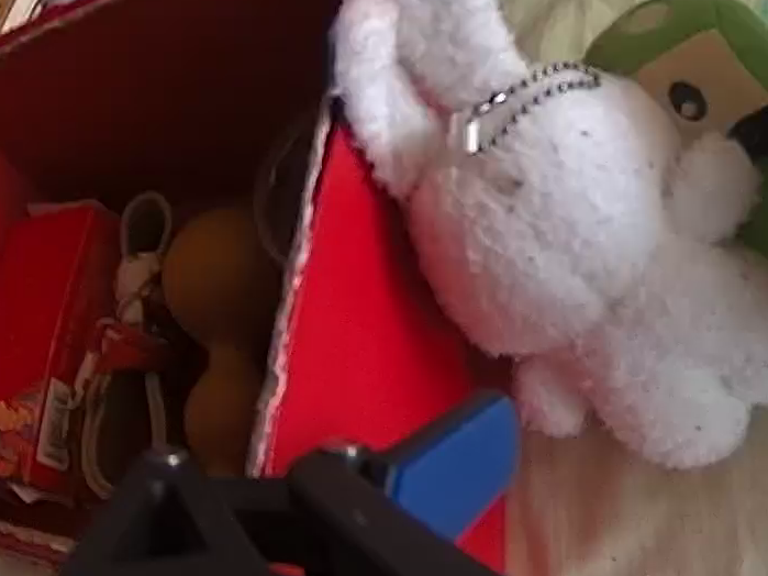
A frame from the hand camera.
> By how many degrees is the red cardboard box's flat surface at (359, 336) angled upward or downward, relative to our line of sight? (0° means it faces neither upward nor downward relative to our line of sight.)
Up by 5°.
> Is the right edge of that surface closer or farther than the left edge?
Farther.
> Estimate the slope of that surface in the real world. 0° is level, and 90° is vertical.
89°.
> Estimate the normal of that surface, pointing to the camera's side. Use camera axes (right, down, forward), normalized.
[0.88, -0.06, -0.47]
